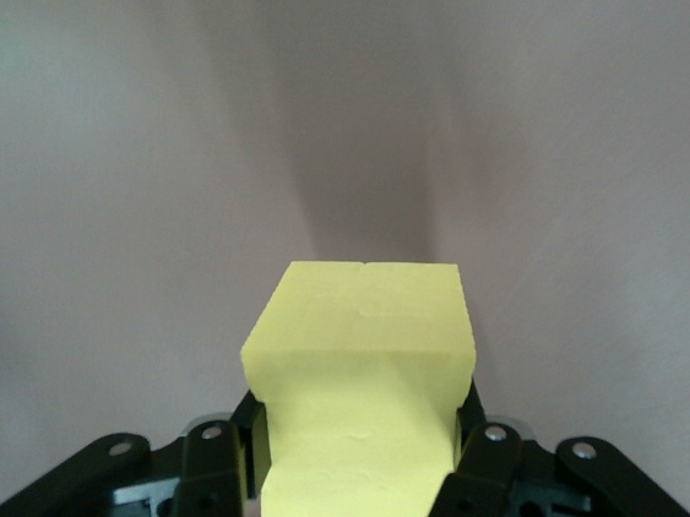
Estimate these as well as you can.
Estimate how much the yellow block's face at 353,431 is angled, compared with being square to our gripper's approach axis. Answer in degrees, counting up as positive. -16
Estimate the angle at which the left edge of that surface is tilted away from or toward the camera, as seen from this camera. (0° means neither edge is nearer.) 6° away from the camera.
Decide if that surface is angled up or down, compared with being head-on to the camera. Down.
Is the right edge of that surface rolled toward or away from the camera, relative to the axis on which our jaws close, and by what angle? 0°.
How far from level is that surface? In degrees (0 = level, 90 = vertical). 18°.
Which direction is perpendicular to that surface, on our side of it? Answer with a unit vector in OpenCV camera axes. x=-0.10, y=0.41, z=-0.91
